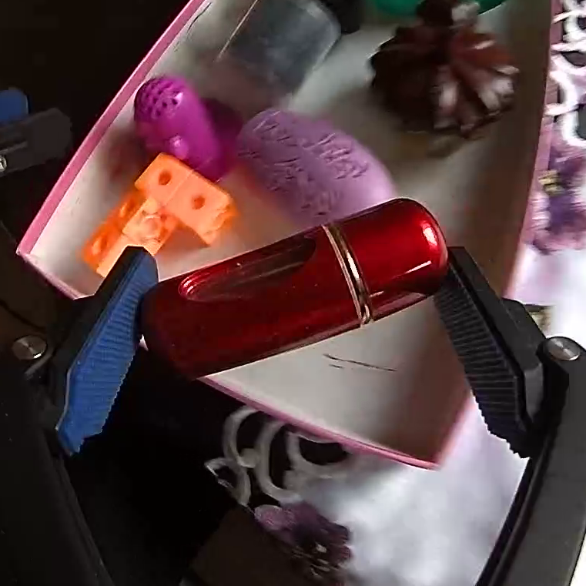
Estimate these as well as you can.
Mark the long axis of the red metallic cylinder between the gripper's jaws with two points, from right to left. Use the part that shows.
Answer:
[442, 233] and [146, 343]
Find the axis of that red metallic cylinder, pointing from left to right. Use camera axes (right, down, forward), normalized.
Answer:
x=0.93, y=-0.36, z=-0.01
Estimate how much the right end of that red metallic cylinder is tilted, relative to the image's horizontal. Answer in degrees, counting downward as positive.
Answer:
-20
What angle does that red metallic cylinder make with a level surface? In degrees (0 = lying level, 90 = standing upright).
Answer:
4°
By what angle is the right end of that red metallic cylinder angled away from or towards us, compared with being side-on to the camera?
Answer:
towards by 1°
